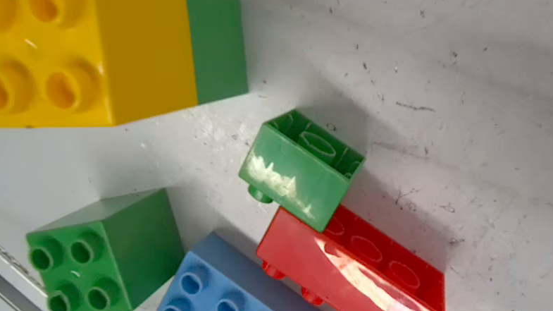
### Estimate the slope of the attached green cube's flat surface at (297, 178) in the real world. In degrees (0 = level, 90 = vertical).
3°

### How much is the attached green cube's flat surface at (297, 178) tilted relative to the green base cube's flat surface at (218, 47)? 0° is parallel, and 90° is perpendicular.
89°

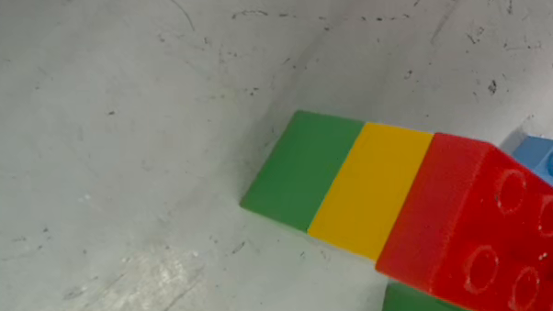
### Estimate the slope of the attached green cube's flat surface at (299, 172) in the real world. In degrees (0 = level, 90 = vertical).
86°

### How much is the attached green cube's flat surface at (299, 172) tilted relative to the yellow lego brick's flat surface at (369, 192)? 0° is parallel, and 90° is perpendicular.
0°

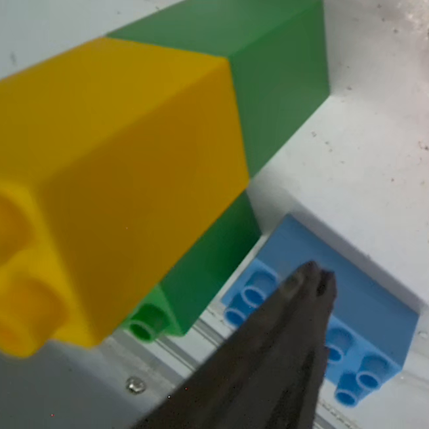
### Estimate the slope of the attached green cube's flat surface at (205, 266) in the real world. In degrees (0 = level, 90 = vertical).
90°

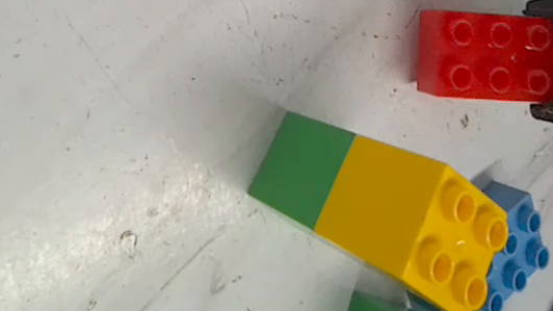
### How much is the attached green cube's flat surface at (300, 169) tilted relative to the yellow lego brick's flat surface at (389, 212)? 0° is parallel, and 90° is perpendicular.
2°

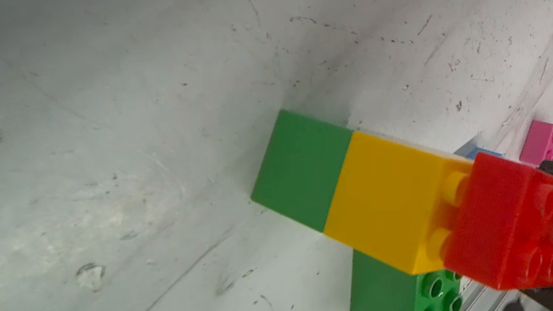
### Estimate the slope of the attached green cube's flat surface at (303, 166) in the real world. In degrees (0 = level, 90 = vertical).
88°

